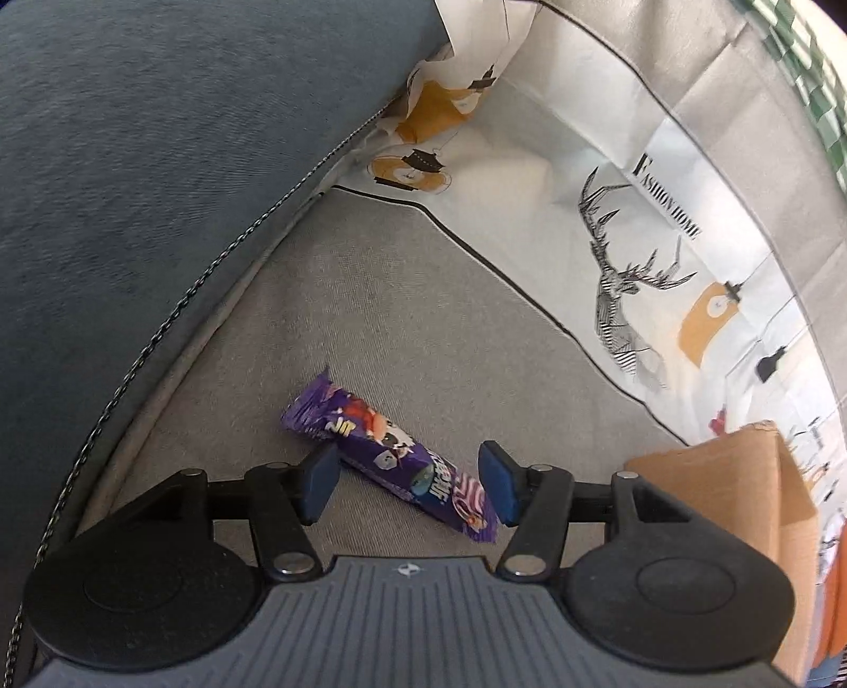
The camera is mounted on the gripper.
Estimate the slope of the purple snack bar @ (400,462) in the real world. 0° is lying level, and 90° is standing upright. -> 6 degrees
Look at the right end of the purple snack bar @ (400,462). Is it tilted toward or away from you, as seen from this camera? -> away from me
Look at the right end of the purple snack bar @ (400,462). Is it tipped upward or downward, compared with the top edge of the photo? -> downward
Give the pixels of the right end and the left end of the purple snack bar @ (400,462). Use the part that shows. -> (500,532) and (303,387)
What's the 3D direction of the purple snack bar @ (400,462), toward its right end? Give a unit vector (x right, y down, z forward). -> [0.72, 0.64, 0.24]
